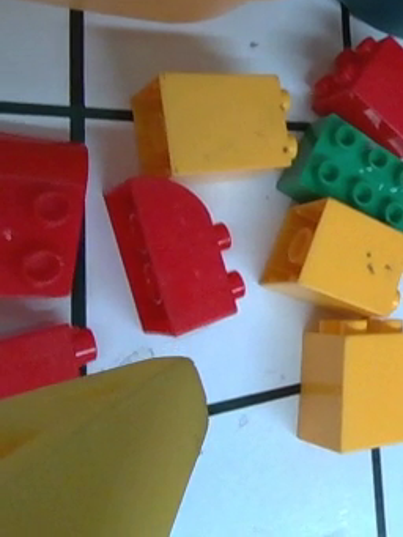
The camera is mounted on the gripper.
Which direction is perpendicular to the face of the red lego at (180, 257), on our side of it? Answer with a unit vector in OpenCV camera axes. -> (0.31, -0.04, -0.95)
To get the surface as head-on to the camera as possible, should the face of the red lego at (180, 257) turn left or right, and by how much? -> turn it left by 16°
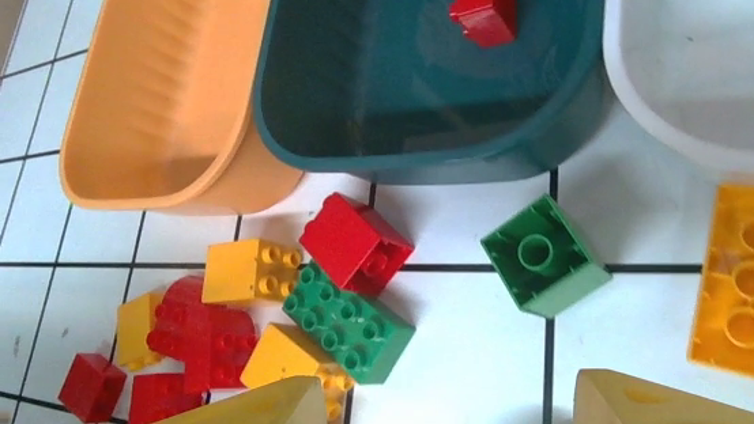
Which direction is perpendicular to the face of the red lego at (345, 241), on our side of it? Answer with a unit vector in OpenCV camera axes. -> (-0.55, -0.24, -0.80)
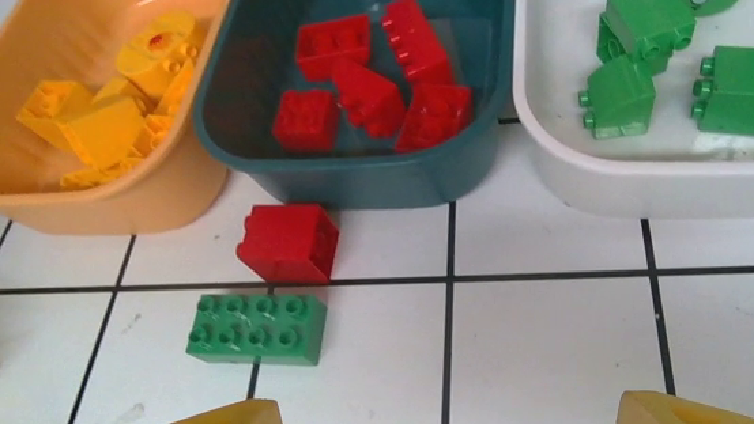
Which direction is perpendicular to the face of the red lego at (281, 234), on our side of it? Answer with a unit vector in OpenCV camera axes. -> (-0.24, -0.49, -0.84)
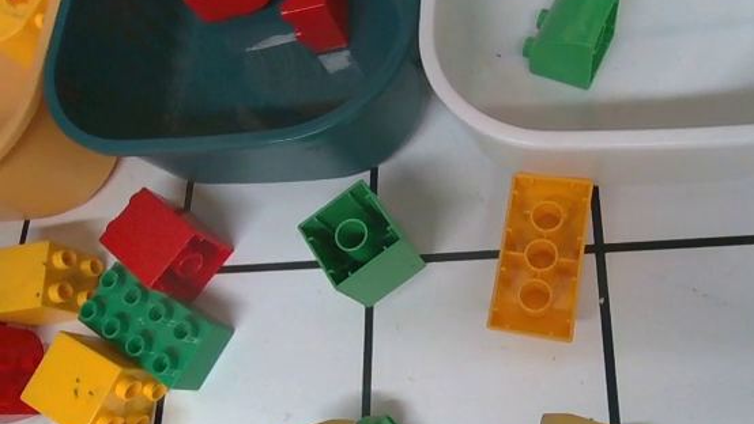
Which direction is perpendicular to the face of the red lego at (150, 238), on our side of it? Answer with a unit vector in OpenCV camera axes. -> (-0.30, -0.33, -0.89)
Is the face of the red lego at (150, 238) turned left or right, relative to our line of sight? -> left
